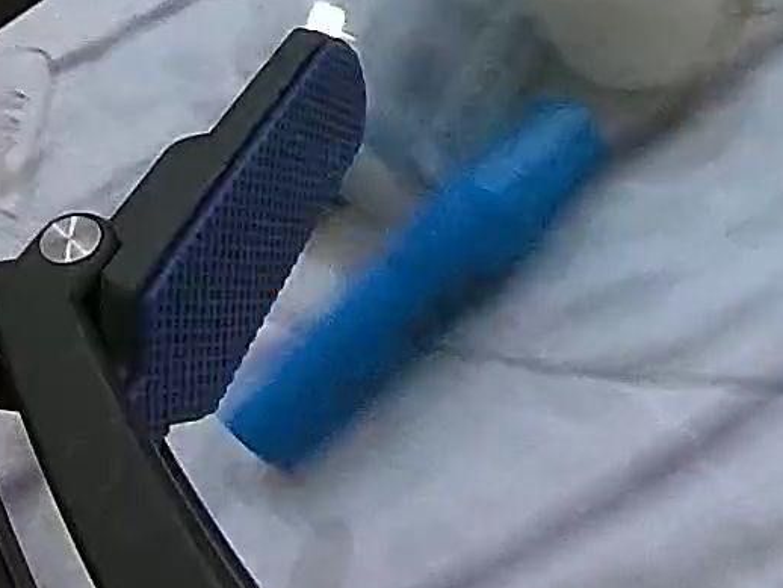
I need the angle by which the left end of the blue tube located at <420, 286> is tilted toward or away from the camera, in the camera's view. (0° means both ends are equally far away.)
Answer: Toward the camera by 2°.
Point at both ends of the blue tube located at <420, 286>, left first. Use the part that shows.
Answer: <249, 450> and <591, 113>
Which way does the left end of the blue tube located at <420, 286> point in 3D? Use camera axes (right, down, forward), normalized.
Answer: (-0.70, 0.71, 0.00)
